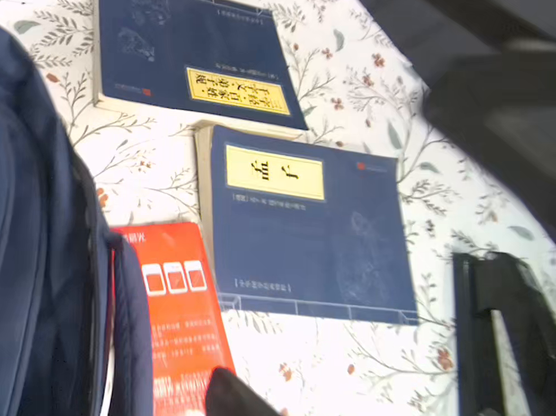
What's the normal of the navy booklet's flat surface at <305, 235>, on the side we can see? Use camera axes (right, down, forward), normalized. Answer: x=0.71, y=-0.17, z=-0.68
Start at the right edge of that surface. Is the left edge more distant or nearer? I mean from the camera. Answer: nearer
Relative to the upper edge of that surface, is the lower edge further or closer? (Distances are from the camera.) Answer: closer
